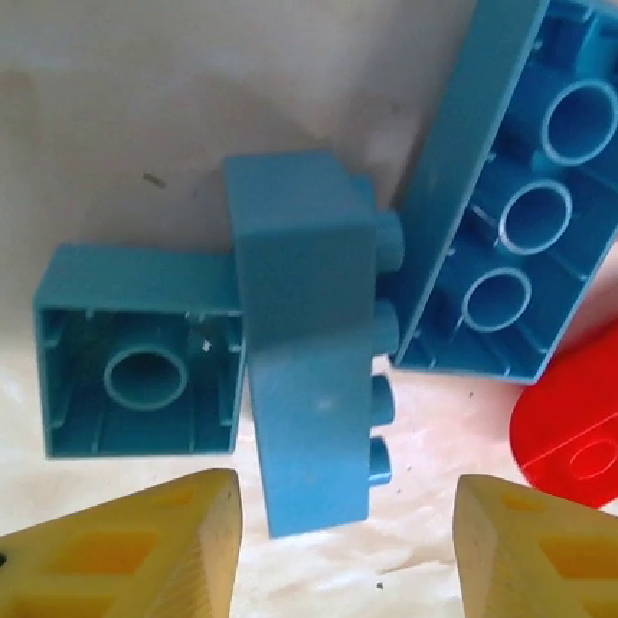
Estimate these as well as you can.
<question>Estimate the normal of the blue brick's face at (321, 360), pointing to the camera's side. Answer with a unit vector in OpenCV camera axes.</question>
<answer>x=0.18, y=0.52, z=-0.83</answer>
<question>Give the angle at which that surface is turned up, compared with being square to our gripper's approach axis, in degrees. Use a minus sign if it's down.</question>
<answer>-5</answer>
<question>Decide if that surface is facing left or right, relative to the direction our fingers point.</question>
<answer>right</answer>
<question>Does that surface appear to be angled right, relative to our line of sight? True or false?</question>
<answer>true</answer>
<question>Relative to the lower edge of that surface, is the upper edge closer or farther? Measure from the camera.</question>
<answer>closer</answer>
